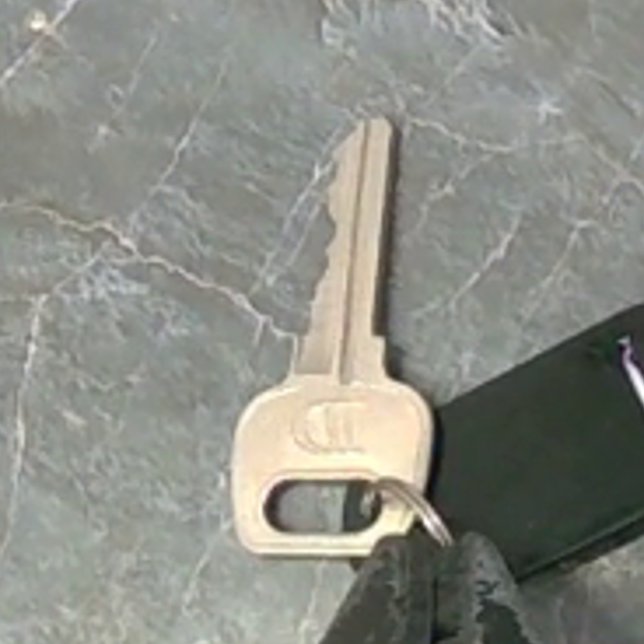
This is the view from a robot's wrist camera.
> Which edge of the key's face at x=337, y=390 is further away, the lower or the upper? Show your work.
Normal (right, down, forward): (-0.36, -0.31, -0.88)
Result: Upper
